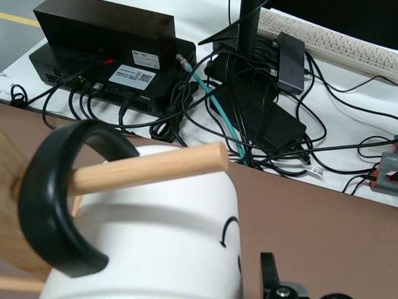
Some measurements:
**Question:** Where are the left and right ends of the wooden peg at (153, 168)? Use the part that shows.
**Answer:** (66, 184) and (228, 154)

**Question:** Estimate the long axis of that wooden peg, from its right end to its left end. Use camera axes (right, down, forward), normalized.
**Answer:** x=-0.90, y=0.18, z=0.39

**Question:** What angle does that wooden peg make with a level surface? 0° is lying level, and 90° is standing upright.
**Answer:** 24 deg.

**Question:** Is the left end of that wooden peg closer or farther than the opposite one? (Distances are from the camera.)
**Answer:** Farther.

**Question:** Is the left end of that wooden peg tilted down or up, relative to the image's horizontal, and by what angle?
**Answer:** 11 deg down.

